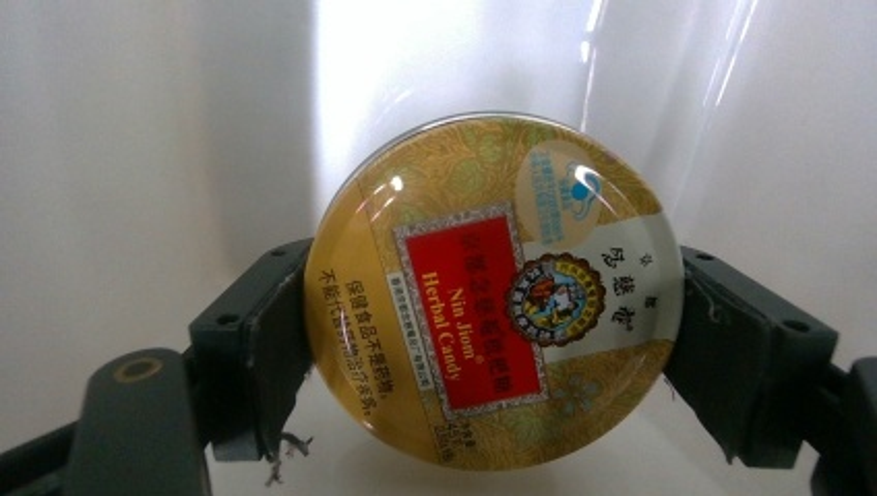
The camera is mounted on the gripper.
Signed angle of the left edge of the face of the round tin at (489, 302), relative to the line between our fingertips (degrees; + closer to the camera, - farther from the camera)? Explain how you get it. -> Normal (right, down, forward): [0.02, 0.25, -0.97]
Line between the fingertips: [1.00, 0.01, 0.01]
Result: 0
